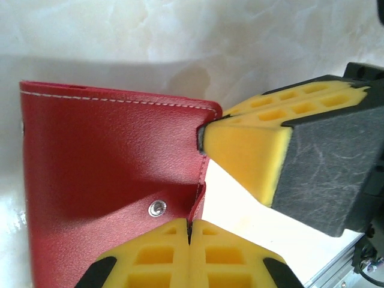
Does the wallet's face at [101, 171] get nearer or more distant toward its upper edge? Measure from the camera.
nearer
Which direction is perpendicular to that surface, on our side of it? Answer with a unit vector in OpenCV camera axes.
x=0.43, y=0.34, z=-0.84
